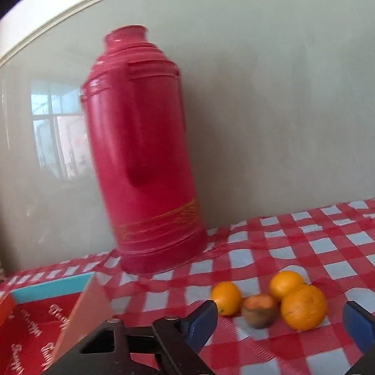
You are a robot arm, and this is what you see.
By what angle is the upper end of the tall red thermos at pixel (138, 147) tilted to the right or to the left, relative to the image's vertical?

Left by 11°.

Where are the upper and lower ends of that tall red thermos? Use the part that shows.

(124, 26) and (172, 267)

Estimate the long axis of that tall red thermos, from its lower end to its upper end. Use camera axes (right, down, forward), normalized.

(-0.23, -0.95, -0.22)

